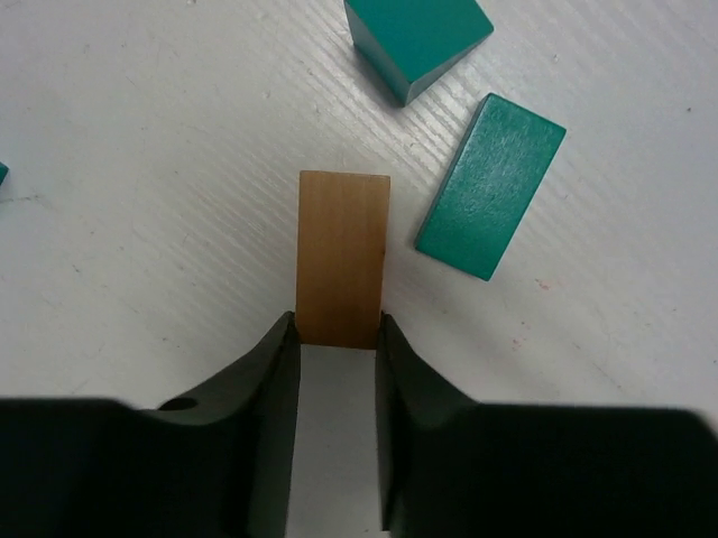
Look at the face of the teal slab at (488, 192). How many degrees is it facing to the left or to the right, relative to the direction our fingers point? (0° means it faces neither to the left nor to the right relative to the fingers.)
left by 5°
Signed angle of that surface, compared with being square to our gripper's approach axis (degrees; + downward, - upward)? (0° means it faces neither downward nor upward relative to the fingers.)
-39
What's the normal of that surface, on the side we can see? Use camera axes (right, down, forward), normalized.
[-0.07, 0.19, -0.98]
